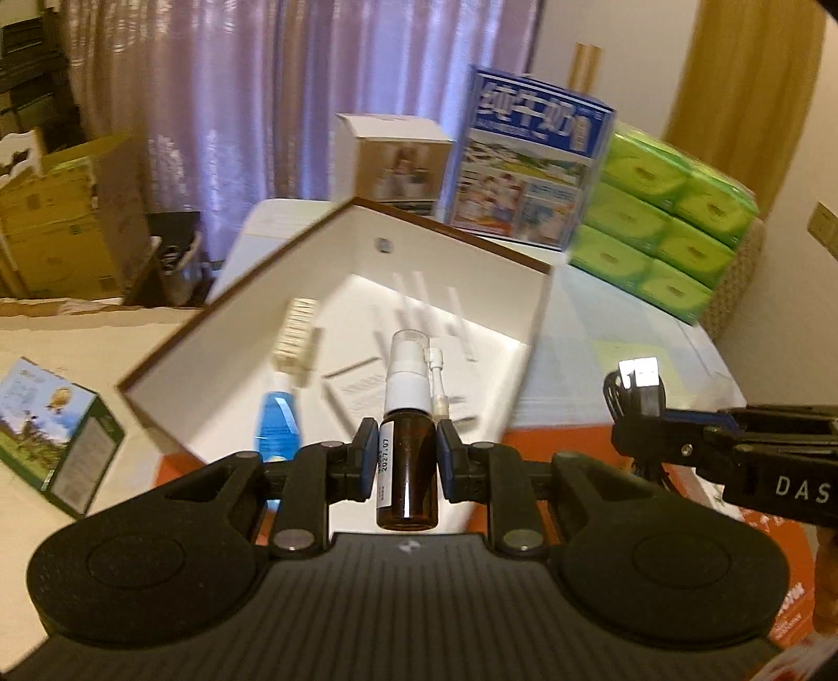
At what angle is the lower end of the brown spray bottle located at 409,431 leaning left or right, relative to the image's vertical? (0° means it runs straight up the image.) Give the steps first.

Ends: lower 406,531; upper 412,330
Result: 2° left

